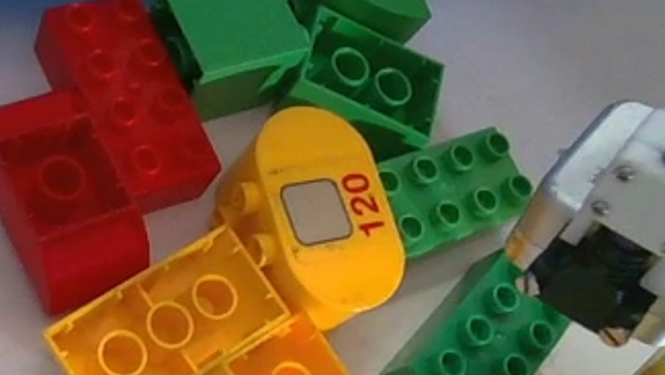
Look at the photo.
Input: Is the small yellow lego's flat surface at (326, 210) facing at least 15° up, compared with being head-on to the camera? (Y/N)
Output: Y
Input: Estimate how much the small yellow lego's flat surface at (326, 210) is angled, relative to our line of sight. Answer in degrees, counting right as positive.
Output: 31
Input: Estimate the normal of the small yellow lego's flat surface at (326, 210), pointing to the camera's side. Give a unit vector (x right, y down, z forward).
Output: [0.48, -0.44, -0.76]
